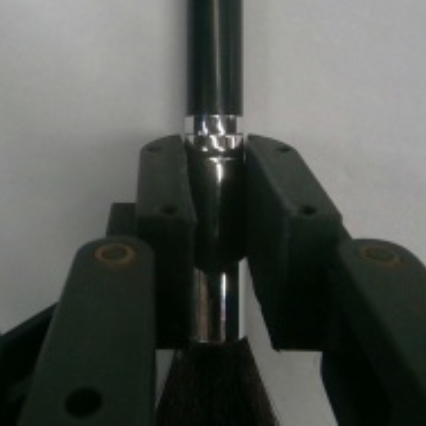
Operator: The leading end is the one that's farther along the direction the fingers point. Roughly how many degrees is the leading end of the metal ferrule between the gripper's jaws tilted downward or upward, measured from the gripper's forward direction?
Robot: 75 degrees up
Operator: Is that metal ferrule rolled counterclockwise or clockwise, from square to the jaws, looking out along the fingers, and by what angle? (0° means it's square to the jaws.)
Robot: 2 degrees CCW
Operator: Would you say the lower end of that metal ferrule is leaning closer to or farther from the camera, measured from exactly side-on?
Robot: Farther
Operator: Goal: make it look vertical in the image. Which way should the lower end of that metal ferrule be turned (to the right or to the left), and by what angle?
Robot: Turn it 2 degrees left
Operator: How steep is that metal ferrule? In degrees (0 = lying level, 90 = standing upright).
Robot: 3 degrees
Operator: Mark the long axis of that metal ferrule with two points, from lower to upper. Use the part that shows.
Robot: (x=220, y=341) and (x=214, y=115)
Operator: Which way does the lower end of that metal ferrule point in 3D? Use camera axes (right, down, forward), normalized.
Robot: (0.02, 0.98, 0.18)
